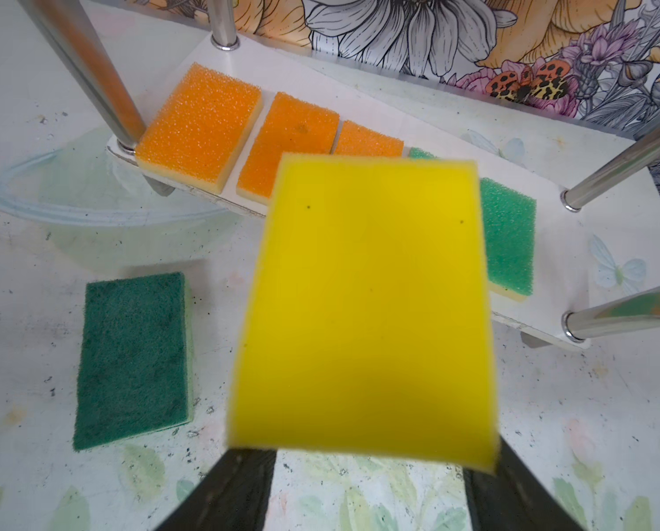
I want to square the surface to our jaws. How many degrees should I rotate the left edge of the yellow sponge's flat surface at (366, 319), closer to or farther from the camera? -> turn it 1° closer to the camera
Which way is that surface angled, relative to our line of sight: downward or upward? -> upward
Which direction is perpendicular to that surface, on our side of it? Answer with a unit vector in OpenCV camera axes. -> [-0.14, -0.34, -0.93]
